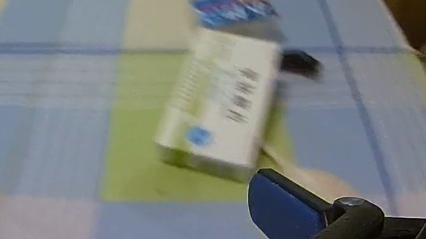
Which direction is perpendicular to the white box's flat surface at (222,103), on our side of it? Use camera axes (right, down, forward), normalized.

x=0.02, y=-0.53, z=-0.85

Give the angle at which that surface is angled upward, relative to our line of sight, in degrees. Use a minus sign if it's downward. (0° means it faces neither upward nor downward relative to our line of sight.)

34

